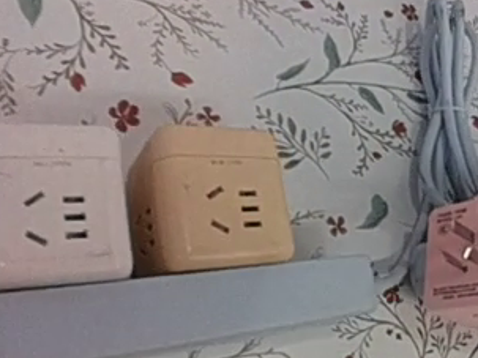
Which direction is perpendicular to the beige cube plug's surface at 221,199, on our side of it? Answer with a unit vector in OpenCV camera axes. [0.41, -0.34, -0.84]
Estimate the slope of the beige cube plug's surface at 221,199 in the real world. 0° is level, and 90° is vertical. 5 degrees
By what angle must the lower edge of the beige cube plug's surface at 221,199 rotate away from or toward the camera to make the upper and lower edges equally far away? Turn it away from the camera by 20 degrees
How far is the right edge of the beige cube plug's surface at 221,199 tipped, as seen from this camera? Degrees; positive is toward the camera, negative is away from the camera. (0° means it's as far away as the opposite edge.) -24
